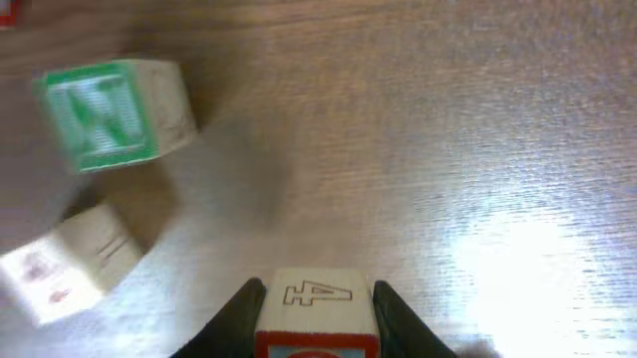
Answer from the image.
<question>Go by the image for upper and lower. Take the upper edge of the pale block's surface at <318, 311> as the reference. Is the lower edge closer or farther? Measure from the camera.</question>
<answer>Closer.</answer>
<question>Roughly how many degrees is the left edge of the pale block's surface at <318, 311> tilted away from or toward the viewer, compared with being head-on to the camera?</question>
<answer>2° toward.</answer>
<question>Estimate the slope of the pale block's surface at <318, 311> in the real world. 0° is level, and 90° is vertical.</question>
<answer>89°.</answer>
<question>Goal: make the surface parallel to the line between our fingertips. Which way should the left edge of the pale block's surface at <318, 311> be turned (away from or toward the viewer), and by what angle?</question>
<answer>Turn it 1° away from the viewer.</answer>
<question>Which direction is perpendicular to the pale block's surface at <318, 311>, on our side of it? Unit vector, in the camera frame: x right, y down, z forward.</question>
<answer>(0.02, -0.94, -0.33)</answer>
